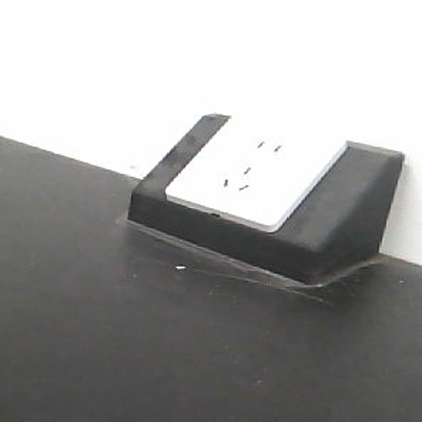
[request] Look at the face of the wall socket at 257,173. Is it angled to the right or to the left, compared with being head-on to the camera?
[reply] to the left
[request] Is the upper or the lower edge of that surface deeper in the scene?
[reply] the upper edge
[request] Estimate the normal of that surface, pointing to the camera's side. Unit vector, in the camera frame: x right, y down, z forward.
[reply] x=-0.15, y=-0.73, z=-0.67
